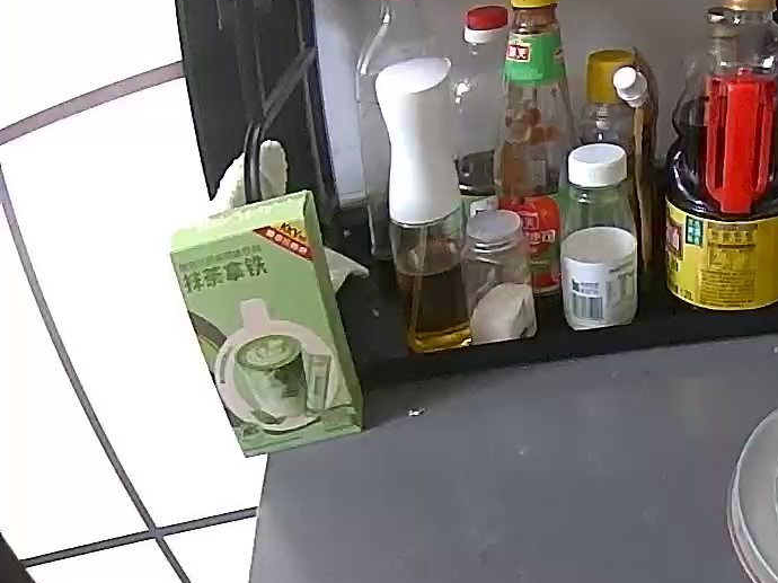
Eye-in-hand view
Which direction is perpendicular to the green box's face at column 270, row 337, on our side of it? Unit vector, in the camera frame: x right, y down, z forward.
x=-0.03, y=0.52, z=-0.85

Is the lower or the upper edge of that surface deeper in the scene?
Lower

